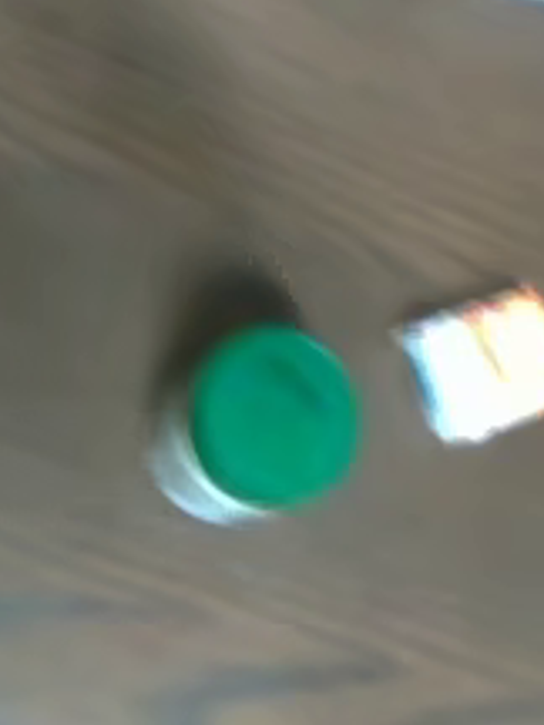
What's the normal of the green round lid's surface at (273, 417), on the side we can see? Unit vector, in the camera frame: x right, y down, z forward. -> [0.31, -0.18, -0.93]
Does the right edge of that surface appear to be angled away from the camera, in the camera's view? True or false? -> True.
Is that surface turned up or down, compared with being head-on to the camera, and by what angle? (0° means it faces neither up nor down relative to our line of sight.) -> Up by 8 deg.
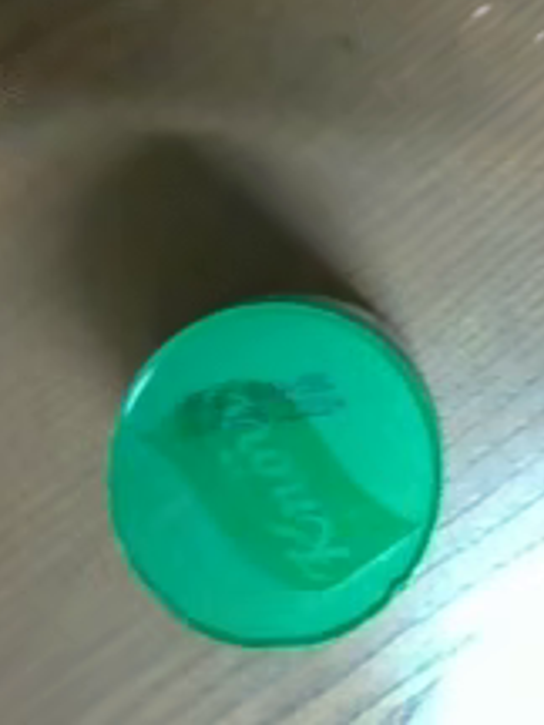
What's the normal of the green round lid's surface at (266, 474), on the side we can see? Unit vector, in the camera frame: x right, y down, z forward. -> [-0.09, 0.11, -0.99]
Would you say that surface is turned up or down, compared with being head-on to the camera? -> Down.
